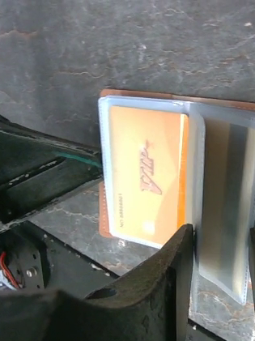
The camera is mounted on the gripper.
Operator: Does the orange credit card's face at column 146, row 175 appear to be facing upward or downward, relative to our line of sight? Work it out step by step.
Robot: Normal (right, down, forward): x=-0.61, y=0.22, z=-0.76
Result: Downward.
